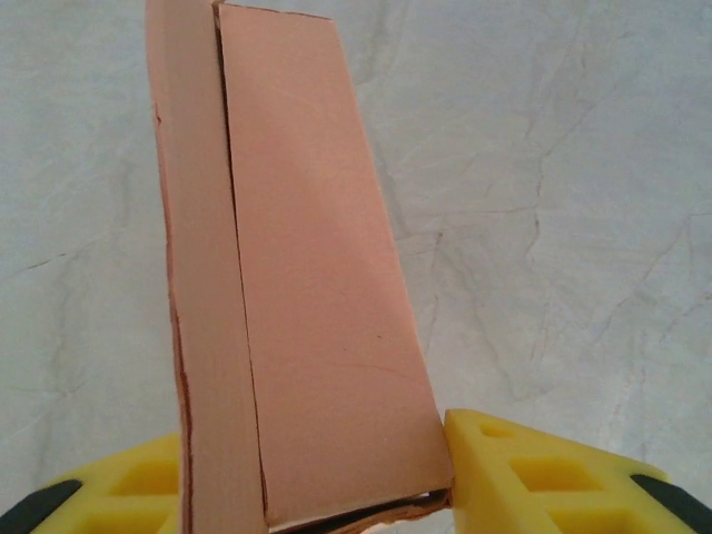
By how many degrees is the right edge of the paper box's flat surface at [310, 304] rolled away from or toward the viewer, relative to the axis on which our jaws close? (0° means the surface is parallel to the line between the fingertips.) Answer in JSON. {"direction": "away", "degrees": 15}
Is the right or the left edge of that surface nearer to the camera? the left edge
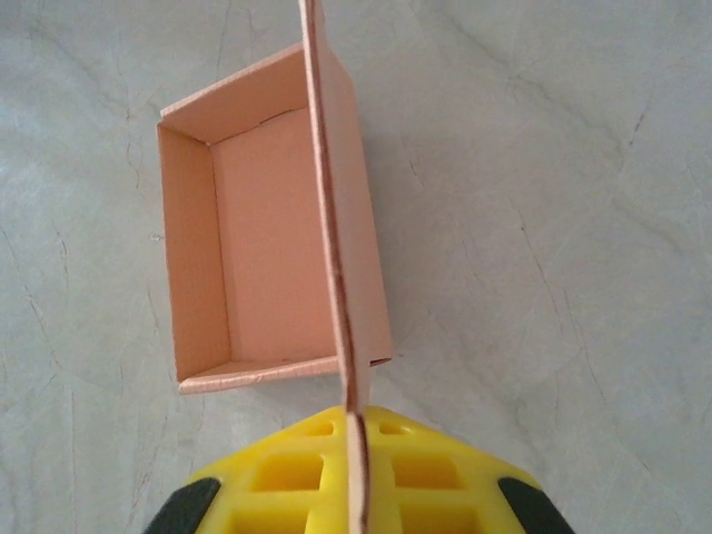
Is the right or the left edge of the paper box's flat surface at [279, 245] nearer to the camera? the right edge
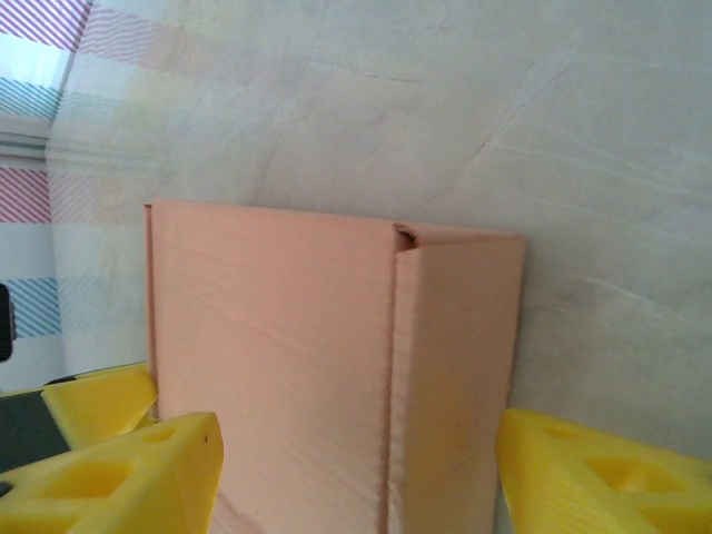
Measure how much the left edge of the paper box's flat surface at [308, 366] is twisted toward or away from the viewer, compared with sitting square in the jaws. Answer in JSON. {"direction": "away", "degrees": 48}
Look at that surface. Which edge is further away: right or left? the left edge
